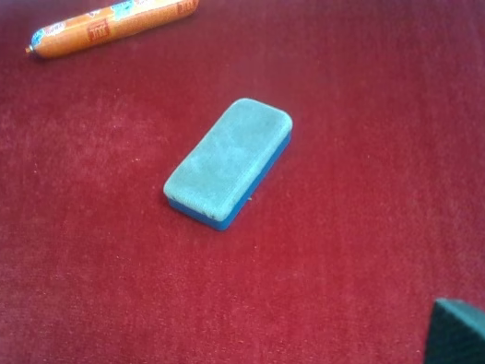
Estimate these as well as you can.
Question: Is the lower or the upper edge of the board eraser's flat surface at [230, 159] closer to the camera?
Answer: The lower edge.

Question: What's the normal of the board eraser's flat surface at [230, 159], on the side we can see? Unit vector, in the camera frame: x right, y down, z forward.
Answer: (-0.03, -0.62, -0.79)

